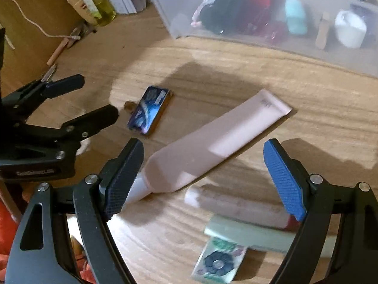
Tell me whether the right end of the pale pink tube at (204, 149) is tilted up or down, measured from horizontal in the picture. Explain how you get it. Ends: right (281, 94); left (122, 196)
Result: Up
